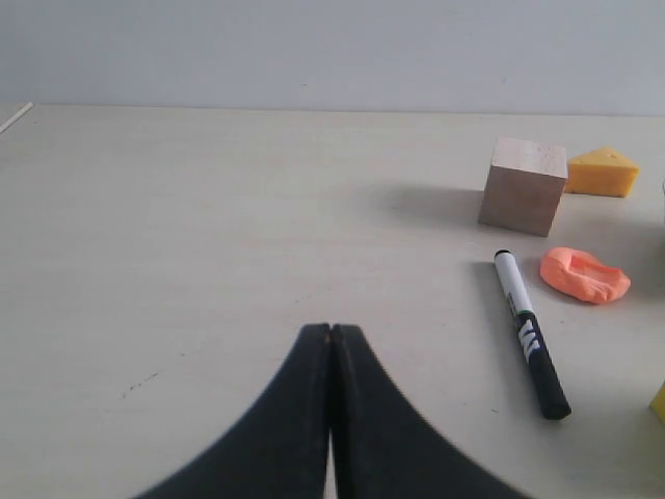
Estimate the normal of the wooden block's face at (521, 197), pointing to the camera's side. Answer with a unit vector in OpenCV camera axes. [-0.33, 0.59, -0.74]
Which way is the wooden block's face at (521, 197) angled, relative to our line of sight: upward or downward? Down.
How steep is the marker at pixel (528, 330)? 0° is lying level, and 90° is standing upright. 0°.
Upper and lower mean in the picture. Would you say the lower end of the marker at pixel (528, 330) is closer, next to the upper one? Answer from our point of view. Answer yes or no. Yes.
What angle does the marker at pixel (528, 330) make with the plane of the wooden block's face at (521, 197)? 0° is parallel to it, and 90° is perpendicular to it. 75°.
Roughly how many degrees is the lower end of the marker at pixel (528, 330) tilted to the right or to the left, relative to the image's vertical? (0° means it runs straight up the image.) Right by 18°.
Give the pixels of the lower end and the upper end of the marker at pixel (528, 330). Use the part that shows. (558, 419) and (501, 249)
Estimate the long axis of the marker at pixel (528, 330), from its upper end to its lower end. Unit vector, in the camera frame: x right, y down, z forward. [-0.07, 0.62, -0.78]
